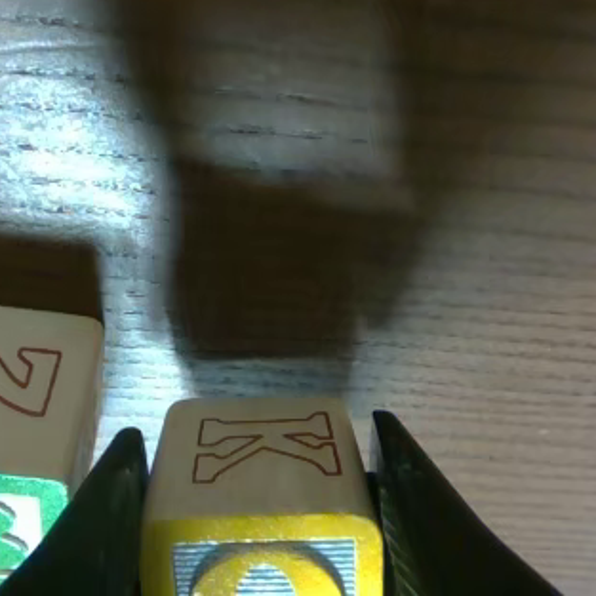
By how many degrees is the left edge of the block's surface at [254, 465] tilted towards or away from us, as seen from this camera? towards us by 1 degree
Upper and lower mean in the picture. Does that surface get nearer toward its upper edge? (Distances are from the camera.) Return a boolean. false
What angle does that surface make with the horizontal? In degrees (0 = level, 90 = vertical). 86 degrees
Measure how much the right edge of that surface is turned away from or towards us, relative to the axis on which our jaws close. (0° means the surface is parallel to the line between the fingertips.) towards us by 1 degree
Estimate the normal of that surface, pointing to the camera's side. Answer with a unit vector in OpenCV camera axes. x=0.05, y=-0.81, z=-0.59
